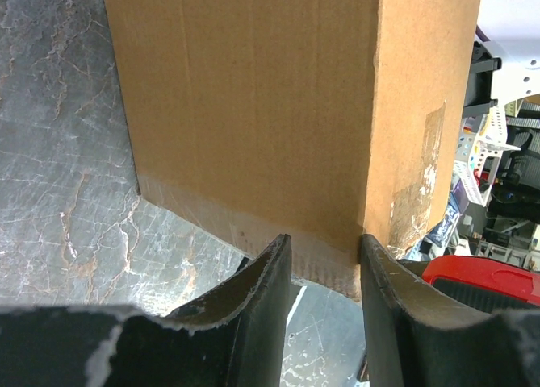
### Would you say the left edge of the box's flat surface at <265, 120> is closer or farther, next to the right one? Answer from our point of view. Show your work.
Normal (right, down, forward): [-0.71, 0.28, -0.65]
Result: Farther.

